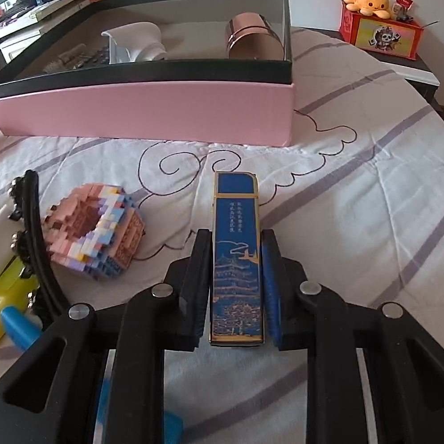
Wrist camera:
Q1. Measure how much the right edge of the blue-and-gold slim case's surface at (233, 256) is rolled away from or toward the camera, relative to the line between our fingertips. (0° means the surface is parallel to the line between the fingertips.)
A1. 1 degree toward

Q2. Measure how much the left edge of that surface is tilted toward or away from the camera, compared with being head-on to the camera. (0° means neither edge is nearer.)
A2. 0 degrees

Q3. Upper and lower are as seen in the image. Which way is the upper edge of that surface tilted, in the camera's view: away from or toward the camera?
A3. away

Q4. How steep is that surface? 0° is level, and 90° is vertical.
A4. 4 degrees

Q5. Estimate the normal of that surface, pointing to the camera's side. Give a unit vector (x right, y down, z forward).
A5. (-0.04, -0.55, -0.84)

